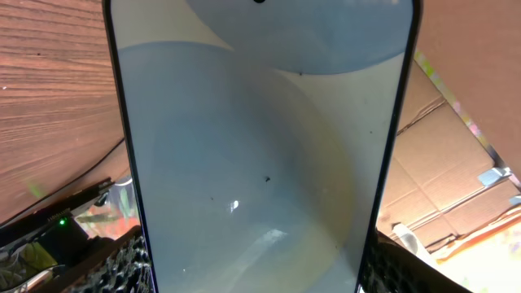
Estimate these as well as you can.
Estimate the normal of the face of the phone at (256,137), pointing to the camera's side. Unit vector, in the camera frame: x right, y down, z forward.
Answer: [-0.03, 0.33, -0.94]
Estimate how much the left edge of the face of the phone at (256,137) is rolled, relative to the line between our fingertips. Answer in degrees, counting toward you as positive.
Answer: -1
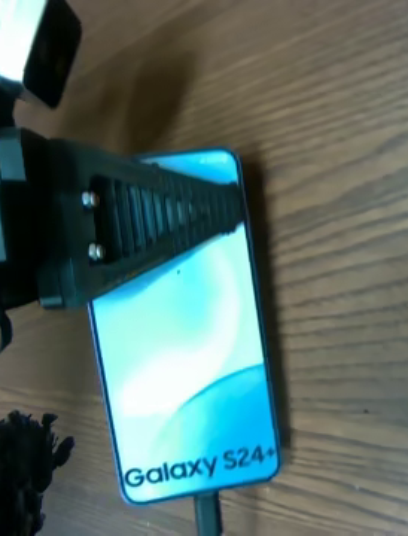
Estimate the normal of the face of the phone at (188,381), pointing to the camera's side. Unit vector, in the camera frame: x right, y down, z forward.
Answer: [-0.18, 0.01, -0.98]
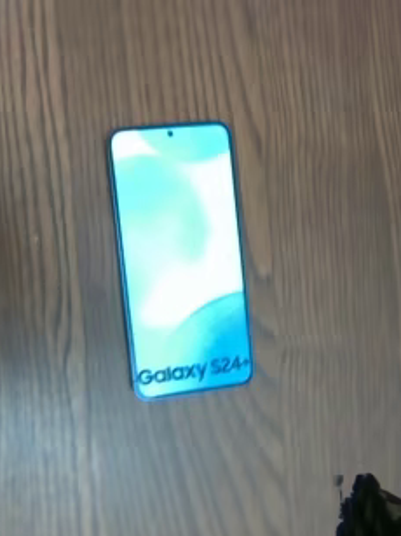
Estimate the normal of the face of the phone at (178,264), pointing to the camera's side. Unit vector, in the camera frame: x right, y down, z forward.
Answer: [0.38, -0.03, -0.93]
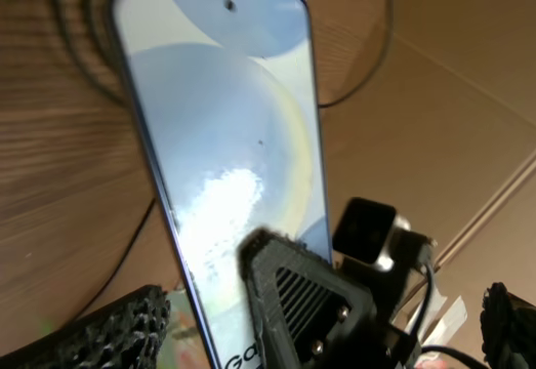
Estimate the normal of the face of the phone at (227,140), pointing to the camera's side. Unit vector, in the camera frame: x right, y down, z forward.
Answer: [0.58, 0.21, -0.79]
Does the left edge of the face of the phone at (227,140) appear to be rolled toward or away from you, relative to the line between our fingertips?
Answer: Toward.
